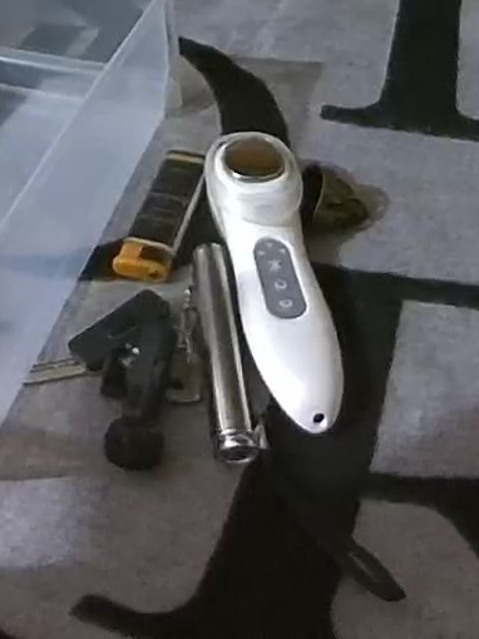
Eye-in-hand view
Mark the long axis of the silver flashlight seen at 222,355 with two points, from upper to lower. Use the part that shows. 206,244 and 239,464
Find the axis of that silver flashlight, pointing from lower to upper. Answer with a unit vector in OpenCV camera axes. [-0.12, -0.78, 0.61]
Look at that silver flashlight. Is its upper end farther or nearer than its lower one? farther
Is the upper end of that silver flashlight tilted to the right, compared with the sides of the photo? nope
